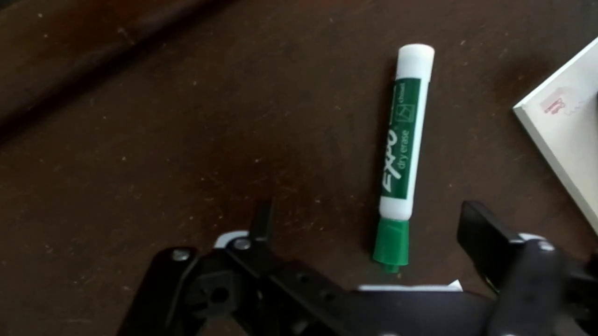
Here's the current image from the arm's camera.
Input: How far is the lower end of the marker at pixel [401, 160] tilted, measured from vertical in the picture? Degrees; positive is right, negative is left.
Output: -8
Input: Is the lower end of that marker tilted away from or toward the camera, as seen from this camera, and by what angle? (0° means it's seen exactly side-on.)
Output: Toward by 4°
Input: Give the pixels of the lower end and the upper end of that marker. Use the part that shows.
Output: [385, 271] and [418, 44]
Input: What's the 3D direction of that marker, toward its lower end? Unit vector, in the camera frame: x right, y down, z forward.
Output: [-0.14, 0.99, 0.00]
